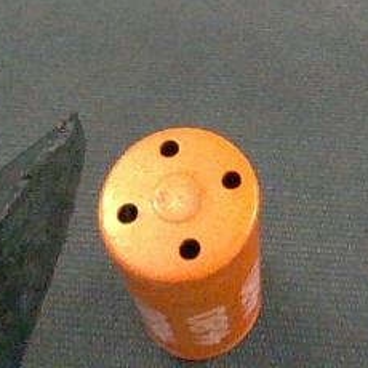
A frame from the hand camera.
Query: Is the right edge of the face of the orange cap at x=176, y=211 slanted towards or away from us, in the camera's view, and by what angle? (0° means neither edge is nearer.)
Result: 6° towards us
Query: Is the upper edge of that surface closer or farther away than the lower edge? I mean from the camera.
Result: Farther away
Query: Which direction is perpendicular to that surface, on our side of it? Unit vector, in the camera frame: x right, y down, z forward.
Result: (-0.09, -0.46, -0.89)
